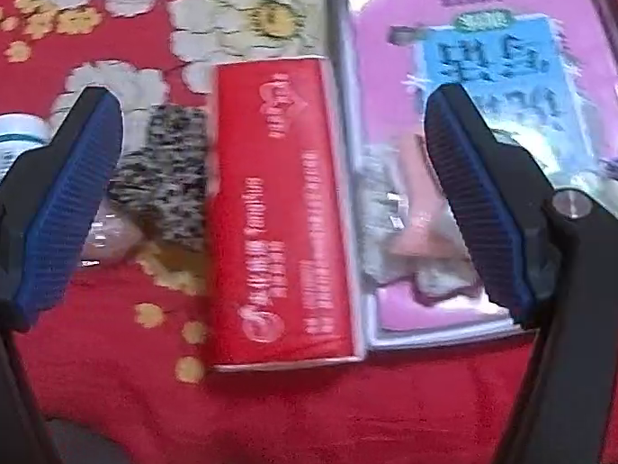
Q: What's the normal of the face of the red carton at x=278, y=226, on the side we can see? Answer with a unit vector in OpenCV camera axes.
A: [-0.01, -0.20, -0.98]
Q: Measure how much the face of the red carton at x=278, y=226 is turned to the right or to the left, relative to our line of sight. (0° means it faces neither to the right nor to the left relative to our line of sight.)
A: 4 degrees left
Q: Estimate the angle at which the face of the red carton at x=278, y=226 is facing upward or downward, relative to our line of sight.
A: 12 degrees up
